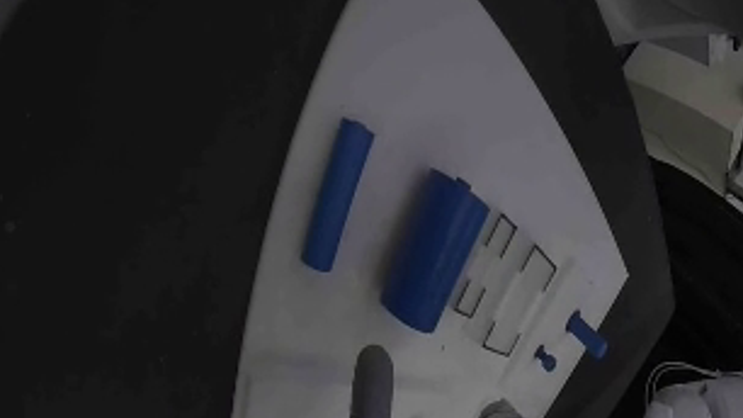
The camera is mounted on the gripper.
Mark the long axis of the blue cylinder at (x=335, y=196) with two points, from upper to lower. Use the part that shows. (x=360, y=123) and (x=313, y=268)
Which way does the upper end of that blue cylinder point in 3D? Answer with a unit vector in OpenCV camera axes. (0.39, -0.92, -0.09)
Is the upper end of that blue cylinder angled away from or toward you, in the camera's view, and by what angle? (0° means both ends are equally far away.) Toward me by 6°
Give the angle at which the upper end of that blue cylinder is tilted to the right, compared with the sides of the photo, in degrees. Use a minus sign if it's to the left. 18
